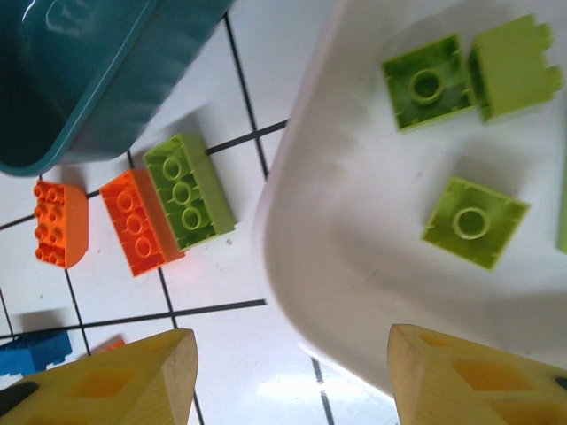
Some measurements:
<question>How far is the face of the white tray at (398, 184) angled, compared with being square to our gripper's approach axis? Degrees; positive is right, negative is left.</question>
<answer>-22</answer>
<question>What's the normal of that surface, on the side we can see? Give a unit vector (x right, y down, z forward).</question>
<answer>[-0.37, 0.11, -0.92]</answer>
